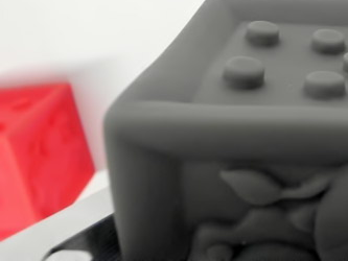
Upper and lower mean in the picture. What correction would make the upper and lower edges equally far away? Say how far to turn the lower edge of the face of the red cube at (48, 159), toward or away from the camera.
Turn it 4° away from the camera.
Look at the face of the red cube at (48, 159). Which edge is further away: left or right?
The right edge.
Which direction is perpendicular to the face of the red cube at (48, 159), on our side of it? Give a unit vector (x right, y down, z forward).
[0.93, -0.07, -0.37]
